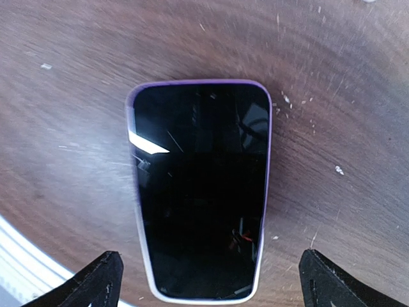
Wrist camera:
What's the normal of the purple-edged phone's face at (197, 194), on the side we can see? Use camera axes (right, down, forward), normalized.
(-0.02, 0.15, -0.99)

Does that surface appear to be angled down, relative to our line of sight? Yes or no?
yes

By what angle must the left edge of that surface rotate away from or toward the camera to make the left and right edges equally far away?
turn it 3 deg toward the camera

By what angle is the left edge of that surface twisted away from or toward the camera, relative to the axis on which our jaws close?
0 deg

